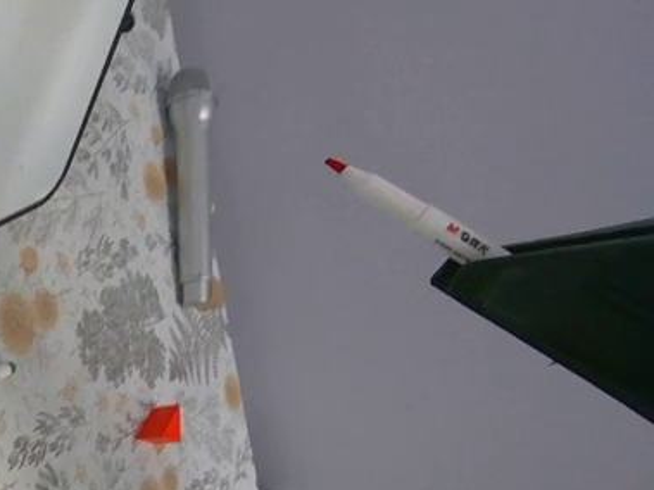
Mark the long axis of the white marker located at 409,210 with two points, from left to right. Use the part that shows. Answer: 326,159 and 498,264
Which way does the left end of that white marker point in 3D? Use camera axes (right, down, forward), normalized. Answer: (-0.80, -0.57, -0.17)
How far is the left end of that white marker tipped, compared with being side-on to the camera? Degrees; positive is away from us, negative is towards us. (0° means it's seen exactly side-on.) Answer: -12
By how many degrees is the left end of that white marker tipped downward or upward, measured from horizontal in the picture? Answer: Upward by 31°
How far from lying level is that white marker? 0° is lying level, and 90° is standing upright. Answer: 37°
